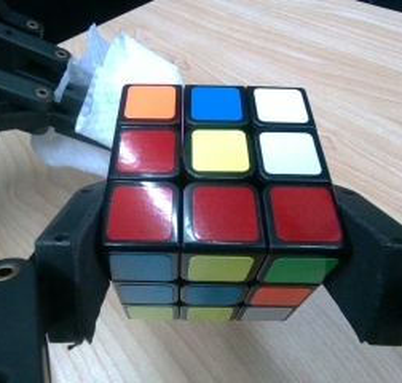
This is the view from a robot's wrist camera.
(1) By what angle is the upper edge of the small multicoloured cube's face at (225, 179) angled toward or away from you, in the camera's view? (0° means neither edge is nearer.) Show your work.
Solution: Normal (right, down, forward): [0.06, -0.52, -0.85]
Result: Away from me by 33 degrees.
